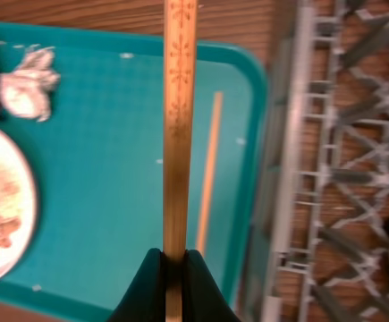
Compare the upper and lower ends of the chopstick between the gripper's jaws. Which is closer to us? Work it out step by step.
Ends: upper (179, 0); lower (173, 321)
Axis, lower to upper (right, down, forward): [0.04, -0.93, -0.36]
Result: The upper end.
